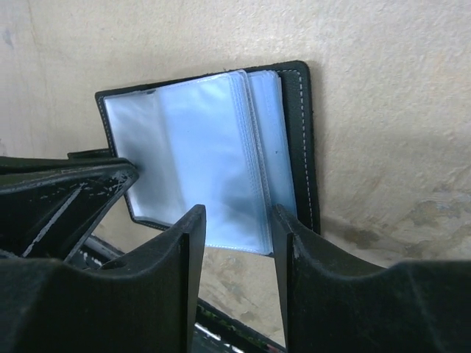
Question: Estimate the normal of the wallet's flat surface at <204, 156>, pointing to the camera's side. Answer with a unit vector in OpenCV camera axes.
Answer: x=-0.59, y=0.33, z=-0.74

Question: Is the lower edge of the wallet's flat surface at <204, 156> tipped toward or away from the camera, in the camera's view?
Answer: away

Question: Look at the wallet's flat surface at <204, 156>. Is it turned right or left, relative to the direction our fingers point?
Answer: left

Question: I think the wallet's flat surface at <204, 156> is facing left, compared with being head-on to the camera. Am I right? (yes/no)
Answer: yes

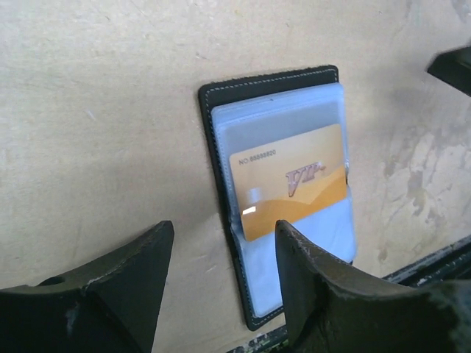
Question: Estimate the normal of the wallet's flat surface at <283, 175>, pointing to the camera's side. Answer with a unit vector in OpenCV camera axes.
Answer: x=0.47, y=0.16, z=-0.87

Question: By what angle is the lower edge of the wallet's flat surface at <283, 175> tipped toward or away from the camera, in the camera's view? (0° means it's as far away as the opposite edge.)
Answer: 12° away

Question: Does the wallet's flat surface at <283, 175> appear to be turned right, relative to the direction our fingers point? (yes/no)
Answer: yes

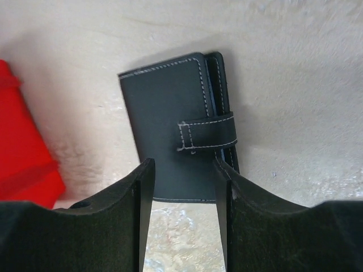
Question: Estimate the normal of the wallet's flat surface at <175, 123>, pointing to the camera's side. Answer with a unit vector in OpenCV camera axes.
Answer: x=-0.43, y=0.27, z=-0.86

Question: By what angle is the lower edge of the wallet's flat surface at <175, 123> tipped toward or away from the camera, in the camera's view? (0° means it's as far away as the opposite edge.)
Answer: 14° away

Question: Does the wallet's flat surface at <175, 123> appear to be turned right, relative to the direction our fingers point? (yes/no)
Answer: no

